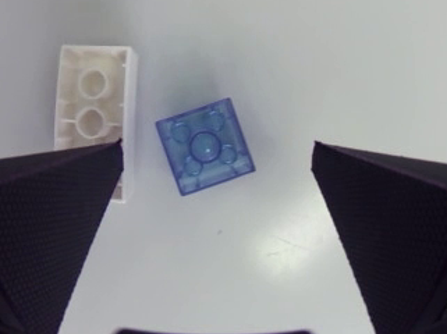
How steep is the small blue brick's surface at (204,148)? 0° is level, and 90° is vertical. 2°
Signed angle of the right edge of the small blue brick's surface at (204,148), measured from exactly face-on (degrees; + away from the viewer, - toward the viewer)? 1
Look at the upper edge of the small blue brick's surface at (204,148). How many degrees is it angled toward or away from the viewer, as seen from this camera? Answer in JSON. {"direction": "toward", "degrees": 2}
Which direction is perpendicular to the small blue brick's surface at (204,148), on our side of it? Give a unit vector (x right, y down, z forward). [0.07, 0.10, -0.99]
